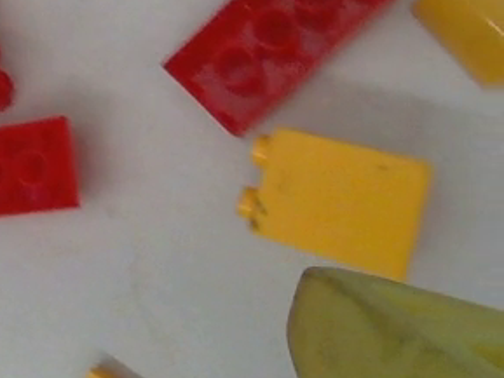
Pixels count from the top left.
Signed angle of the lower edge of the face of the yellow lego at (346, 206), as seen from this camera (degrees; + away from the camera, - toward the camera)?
1
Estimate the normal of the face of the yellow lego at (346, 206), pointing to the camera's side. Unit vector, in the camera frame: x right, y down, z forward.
x=-0.12, y=0.00, z=-0.99
